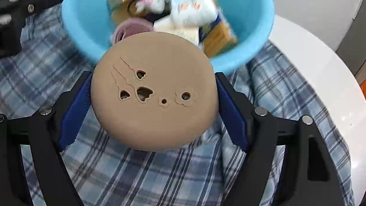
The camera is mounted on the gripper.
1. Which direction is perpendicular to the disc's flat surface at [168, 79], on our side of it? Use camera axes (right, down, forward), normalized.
(0.13, -0.26, -0.96)
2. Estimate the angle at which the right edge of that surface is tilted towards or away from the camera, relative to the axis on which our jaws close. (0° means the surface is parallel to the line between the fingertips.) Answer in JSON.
{"direction": "towards", "degrees": 2}
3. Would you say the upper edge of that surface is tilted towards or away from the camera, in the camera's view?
Away.
